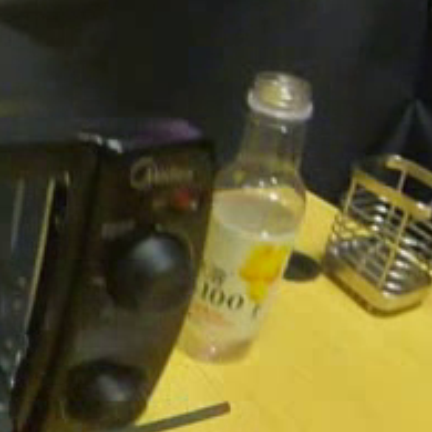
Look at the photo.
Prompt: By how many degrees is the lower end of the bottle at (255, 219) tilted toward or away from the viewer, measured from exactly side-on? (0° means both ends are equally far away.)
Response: away by 12 degrees

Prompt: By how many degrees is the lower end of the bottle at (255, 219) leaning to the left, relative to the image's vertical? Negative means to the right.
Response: 12

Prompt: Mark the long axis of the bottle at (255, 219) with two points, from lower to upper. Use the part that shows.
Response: (215, 363) and (278, 72)

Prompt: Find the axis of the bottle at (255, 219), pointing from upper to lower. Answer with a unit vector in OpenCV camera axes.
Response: [-0.17, 0.96, 0.20]

